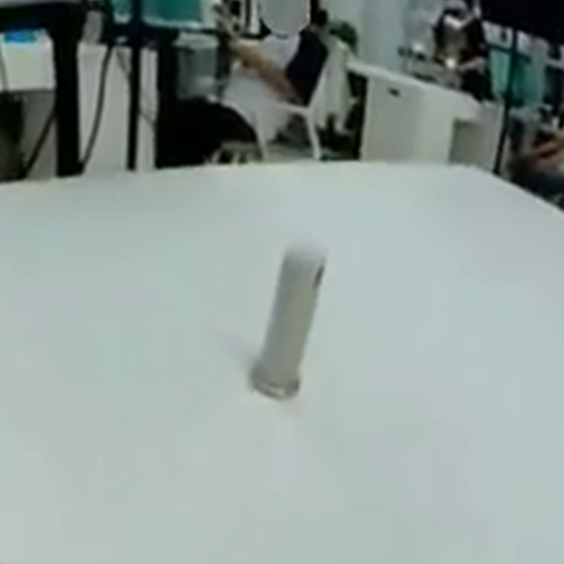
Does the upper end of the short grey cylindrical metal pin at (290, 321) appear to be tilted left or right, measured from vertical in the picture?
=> Right.
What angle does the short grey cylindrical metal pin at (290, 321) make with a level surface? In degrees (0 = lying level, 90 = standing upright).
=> 89°.
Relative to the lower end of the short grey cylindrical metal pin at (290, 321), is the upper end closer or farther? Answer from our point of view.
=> Closer.
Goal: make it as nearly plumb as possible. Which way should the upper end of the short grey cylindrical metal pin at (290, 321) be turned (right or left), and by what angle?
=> 0°.
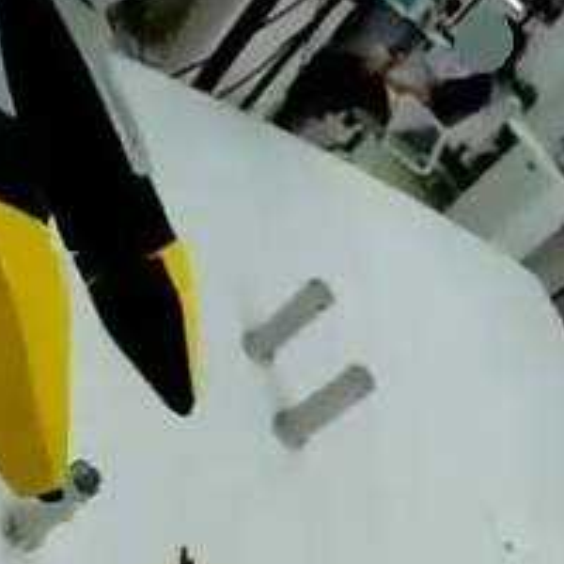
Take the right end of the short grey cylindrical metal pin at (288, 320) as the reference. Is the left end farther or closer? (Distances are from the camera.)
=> Farther.
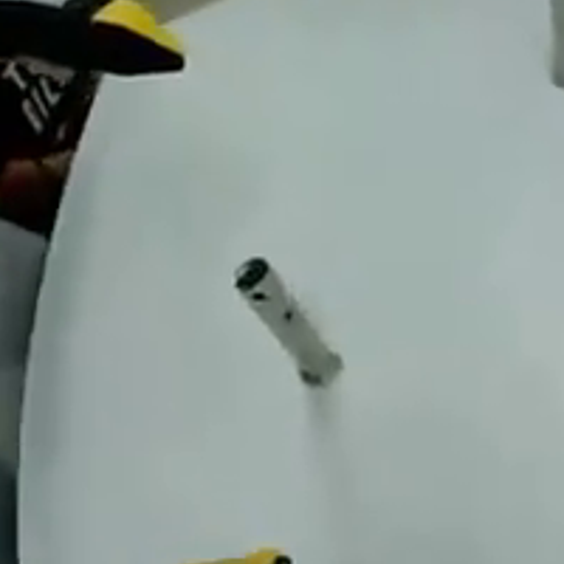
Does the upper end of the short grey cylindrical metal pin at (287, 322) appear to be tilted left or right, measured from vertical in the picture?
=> Left.
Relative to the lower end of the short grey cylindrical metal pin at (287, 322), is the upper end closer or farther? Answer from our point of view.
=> Closer.
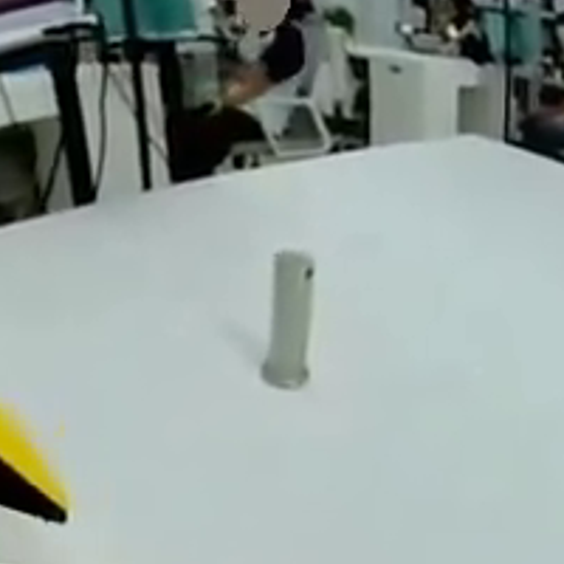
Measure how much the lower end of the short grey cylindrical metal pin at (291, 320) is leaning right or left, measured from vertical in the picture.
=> 5° left.
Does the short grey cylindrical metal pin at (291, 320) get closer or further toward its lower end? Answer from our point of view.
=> Further.
